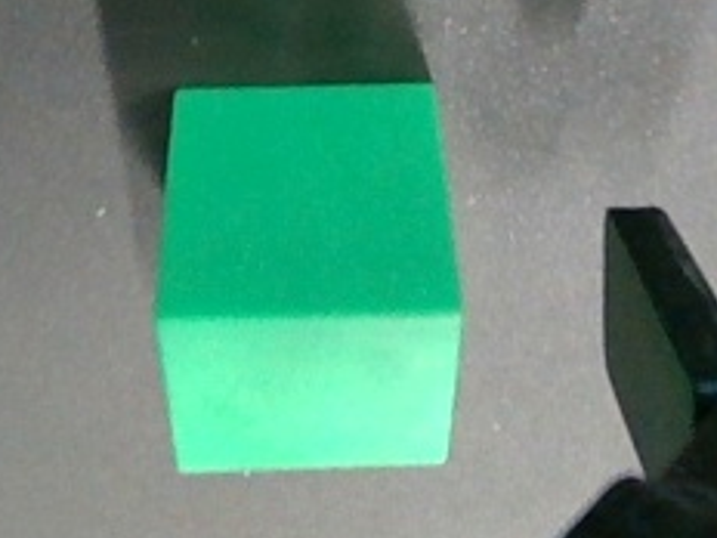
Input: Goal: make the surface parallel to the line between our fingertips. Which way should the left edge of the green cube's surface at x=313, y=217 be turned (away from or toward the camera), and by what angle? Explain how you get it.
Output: Normal (right, down, forward): [0.00, -0.51, -0.86]
Line between the fingertips: [1.00, -0.02, 0.01]
Result: 0 degrees
